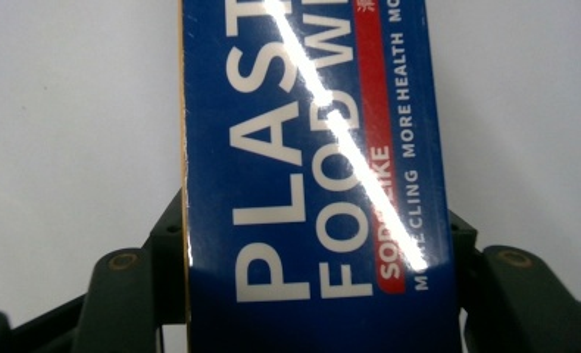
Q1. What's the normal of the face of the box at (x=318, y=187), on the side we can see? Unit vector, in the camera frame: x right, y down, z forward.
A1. [0.06, -0.11, -0.99]

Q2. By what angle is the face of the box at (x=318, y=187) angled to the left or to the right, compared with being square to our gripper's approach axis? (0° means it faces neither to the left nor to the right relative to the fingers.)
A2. To the left by 1°

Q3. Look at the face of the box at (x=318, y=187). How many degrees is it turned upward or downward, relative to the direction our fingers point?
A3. Upward by 25°

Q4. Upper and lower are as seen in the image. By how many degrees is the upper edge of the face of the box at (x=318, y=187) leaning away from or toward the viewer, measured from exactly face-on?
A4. Away from the viewer by 5°

